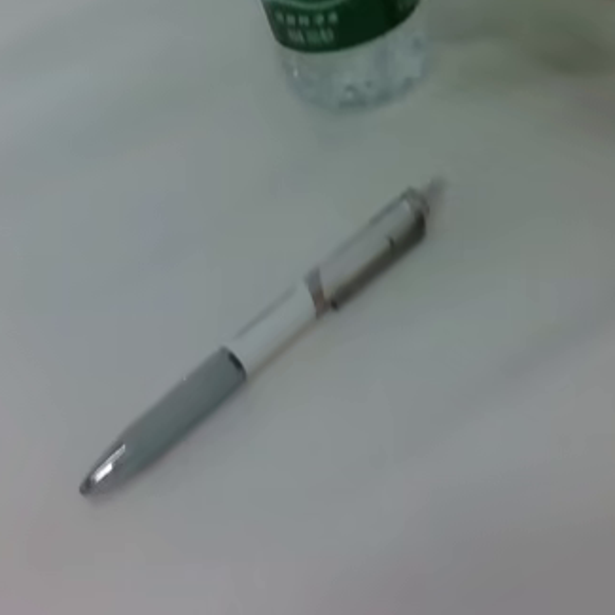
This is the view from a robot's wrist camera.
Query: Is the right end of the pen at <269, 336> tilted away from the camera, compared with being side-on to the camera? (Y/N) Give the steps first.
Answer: Ends: right <445, 188>; left <82, 494>
Axis, left to right (right, down, forward): [0.72, -0.60, 0.33]
Result: Y
